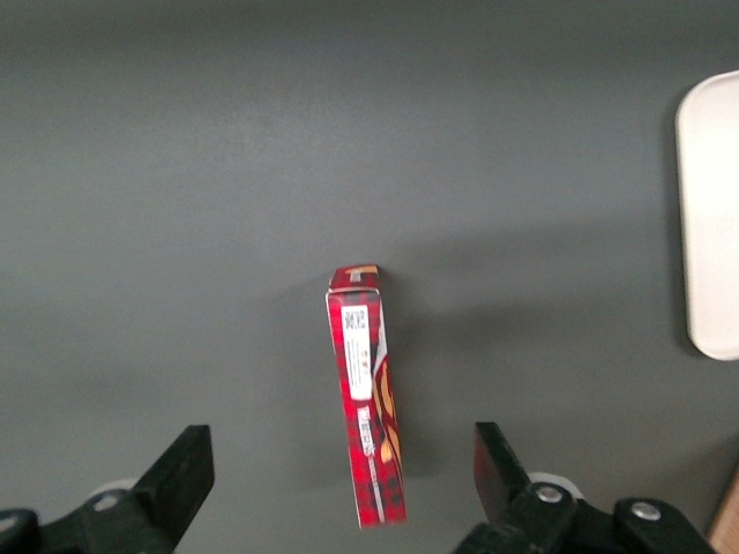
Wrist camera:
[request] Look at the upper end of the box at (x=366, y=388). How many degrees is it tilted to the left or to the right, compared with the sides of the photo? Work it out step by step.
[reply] Ends: upper (x=349, y=266); lower (x=385, y=524)
Result: 8 degrees left.
